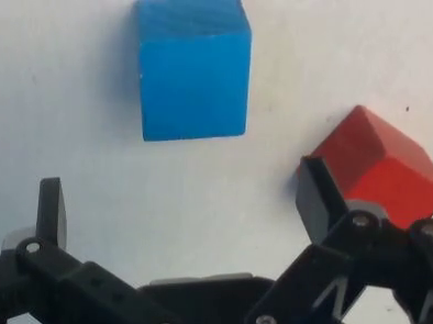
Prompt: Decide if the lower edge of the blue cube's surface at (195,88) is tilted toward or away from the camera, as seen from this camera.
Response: away

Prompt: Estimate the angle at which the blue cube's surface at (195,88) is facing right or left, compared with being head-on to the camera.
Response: right by 6°

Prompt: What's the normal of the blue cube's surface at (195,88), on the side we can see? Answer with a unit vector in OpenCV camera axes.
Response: (0.11, 0.53, -0.84)

